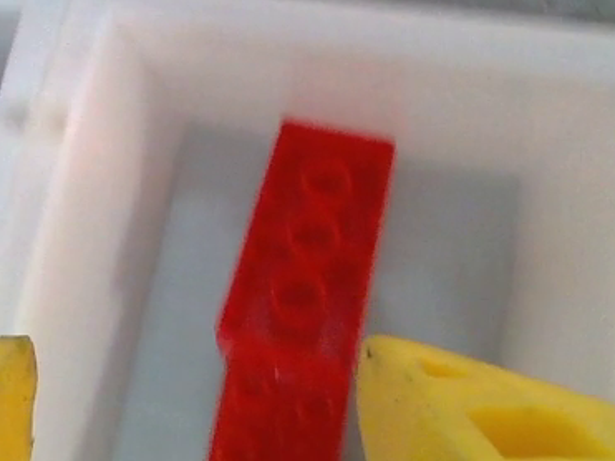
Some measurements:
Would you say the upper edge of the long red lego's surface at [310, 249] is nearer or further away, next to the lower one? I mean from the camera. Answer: Further away
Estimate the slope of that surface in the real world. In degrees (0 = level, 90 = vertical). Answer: 5°
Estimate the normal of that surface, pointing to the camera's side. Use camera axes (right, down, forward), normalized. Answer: x=0.01, y=-0.22, z=-0.98
